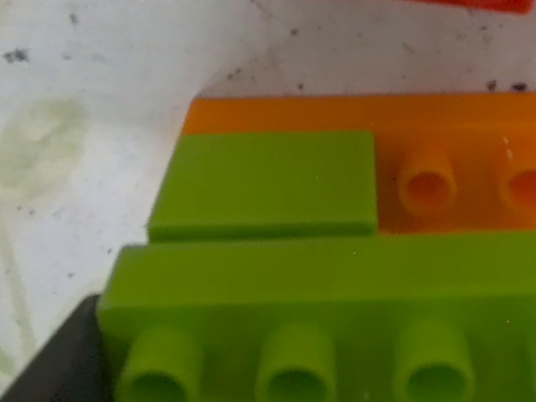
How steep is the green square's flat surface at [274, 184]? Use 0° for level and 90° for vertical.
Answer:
90°
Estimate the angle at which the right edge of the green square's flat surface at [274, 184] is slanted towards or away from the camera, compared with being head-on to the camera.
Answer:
6° towards the camera
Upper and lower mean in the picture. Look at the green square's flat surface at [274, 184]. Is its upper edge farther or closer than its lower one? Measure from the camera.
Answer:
farther
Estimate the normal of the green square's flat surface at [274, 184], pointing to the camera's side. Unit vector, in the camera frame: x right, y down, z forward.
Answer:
[-0.07, -0.77, -0.63]
